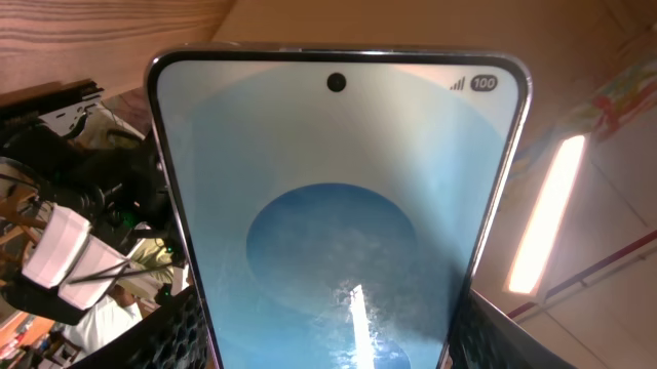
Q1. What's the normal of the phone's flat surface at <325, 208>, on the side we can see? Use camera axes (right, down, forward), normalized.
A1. (-0.01, 0.44, -0.90)

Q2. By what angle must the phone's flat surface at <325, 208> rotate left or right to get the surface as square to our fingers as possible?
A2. 0°

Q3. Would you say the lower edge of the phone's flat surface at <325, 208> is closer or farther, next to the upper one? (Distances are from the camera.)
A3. Farther

